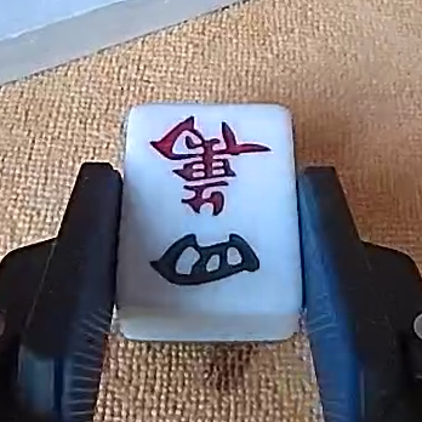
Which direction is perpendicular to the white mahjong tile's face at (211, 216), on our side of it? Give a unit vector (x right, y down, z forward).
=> (0.03, -0.45, -0.89)
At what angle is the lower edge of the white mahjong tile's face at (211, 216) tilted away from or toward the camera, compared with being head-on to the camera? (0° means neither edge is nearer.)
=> Toward by 26°.
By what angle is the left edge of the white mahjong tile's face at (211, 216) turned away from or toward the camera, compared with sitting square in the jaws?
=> Toward by 1°.
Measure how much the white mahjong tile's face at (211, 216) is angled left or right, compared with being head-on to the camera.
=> Right by 2°.
